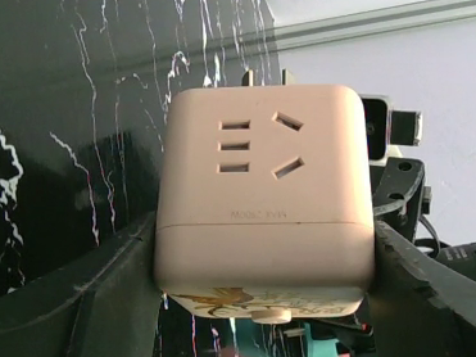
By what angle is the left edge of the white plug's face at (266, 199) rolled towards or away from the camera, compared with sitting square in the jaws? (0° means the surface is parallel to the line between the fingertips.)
2° away
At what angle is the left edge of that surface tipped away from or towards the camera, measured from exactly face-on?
3° away
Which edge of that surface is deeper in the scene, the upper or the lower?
Upper
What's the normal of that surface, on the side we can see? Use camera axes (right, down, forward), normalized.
[-0.09, -0.37, -0.92]
